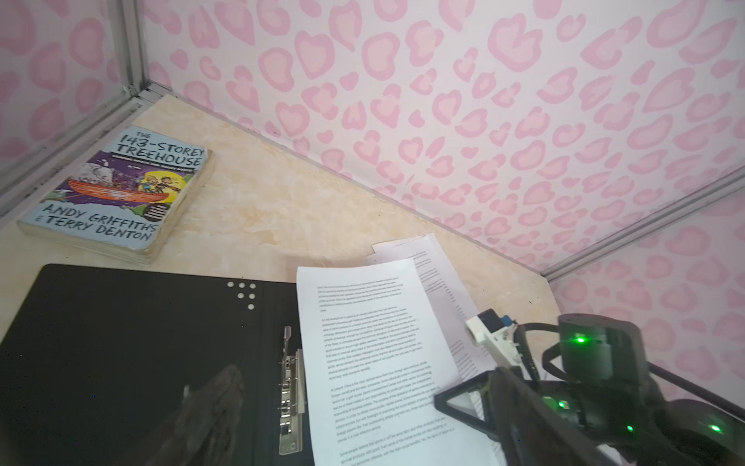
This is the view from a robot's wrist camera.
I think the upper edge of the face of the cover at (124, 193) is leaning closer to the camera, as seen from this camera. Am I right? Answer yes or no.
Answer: no
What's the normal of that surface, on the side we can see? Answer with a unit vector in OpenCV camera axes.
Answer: [0.39, -0.59, -0.71]
